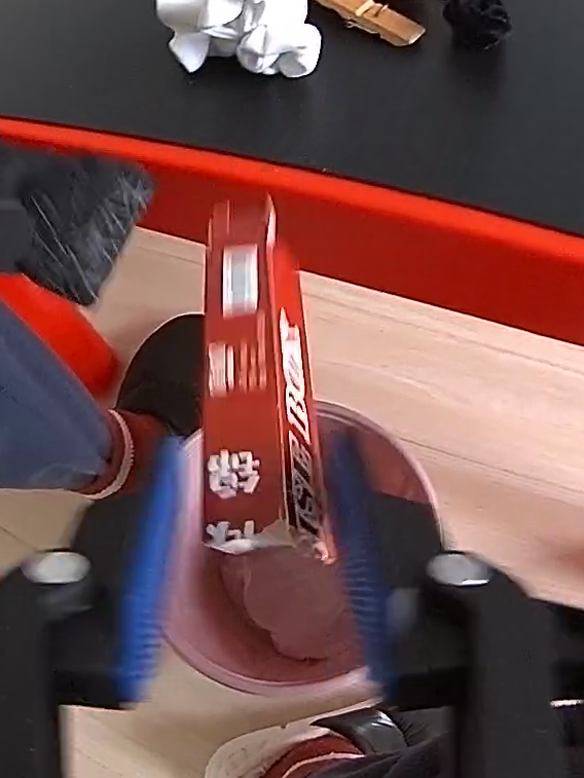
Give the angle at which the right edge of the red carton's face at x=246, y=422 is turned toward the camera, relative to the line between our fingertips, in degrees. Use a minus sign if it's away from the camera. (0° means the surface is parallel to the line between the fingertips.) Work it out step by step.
Normal (right, down, forward): x=-0.20, y=-0.42, z=-0.88
Line between the fingertips: x=1.00, y=0.00, z=0.07
Result: 15
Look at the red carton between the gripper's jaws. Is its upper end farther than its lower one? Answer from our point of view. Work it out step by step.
Ends: upper x=246, y=201; lower x=267, y=564
Axis, lower to upper (right, down, forward): x=-0.08, y=-0.89, z=0.44
Result: yes
